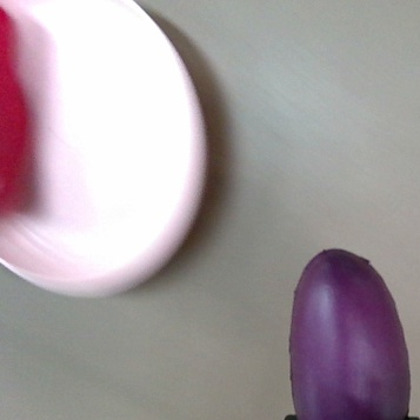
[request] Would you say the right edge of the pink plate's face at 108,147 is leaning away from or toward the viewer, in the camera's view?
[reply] toward
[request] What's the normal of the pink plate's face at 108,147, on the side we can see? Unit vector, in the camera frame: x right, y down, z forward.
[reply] x=-0.52, y=0.02, z=-0.85
